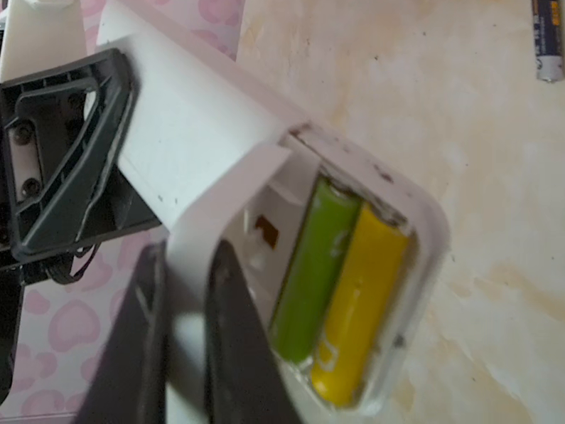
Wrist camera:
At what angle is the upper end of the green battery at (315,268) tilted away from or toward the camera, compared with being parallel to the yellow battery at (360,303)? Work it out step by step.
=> Ends: upper (342,185); lower (284,360)
Axis, lower to upper (right, down, forward): [0.33, -0.85, -0.42]
Other ends: upper (389,215); lower (326,401)
Other axis, lower to upper: [0.31, -0.83, -0.46]
Result: away by 3°
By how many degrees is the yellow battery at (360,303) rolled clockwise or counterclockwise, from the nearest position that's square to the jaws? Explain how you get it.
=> Ends: upper (389,215); lower (326,401)
Axis, lower to upper (right, down, forward): [0.31, -0.83, -0.46]
Fingers: [-0.16, -0.75, 0.64]
Result: clockwise by 15°
